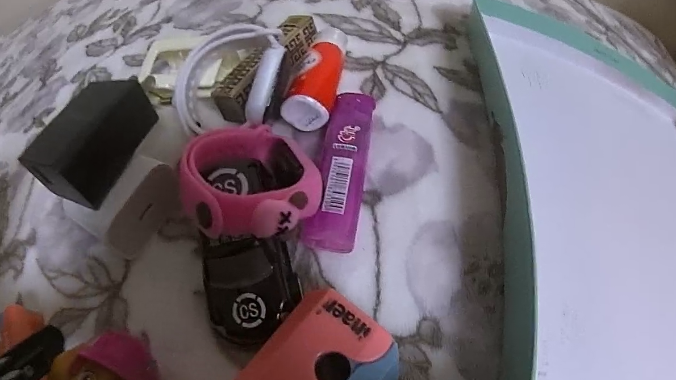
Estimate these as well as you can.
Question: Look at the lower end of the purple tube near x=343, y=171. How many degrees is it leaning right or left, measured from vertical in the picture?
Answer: 9 deg left

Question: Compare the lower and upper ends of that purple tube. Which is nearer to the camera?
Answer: Lower

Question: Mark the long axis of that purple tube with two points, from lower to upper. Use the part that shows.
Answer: x=330, y=251 and x=355, y=92

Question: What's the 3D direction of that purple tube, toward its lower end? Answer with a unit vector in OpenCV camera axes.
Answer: (-0.14, 0.85, -0.51)

